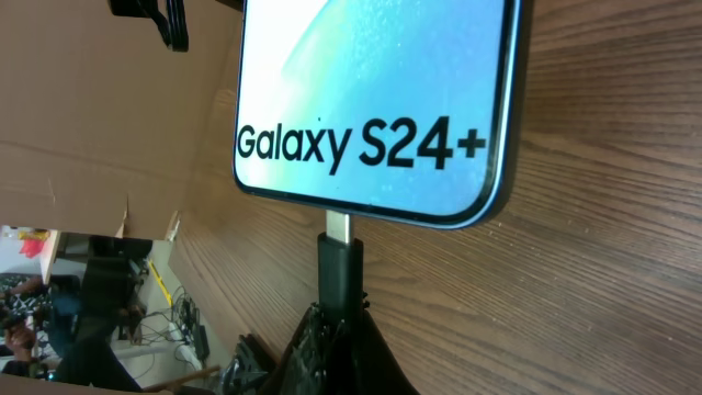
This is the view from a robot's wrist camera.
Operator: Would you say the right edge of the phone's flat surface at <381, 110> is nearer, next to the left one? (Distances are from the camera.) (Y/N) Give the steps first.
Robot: Normal (right, down, forward): [-0.62, -0.05, -0.78]
Result: Y
